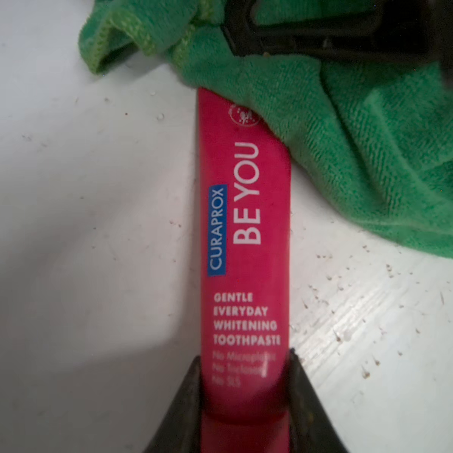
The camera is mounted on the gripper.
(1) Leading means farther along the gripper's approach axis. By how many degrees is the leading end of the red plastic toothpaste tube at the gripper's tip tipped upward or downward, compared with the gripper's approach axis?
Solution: Up by 50 degrees
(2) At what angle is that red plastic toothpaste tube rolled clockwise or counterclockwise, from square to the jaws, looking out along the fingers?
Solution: CW by 1 degree
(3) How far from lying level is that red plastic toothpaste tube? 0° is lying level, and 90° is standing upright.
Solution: 4 degrees
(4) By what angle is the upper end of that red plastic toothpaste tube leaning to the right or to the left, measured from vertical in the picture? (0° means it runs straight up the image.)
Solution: Right by 1 degree
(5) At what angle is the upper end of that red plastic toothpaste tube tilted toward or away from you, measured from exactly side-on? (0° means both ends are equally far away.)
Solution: Away by 9 degrees
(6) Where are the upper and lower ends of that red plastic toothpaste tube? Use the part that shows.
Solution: (245, 88) and (242, 452)
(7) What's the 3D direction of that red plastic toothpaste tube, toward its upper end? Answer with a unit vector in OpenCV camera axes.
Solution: x=0.03, y=-0.98, z=0.21
